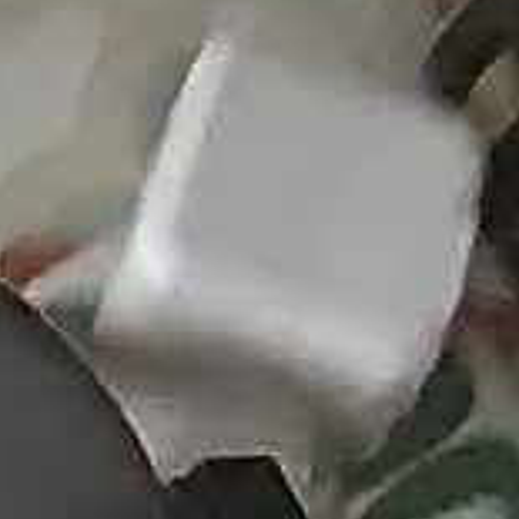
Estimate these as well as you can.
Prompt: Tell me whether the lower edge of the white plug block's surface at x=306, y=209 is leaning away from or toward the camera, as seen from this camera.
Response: Toward.

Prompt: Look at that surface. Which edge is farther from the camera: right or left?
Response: Right.

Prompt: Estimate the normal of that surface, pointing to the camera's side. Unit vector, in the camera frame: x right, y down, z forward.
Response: x=0.26, y=-0.44, z=-0.86

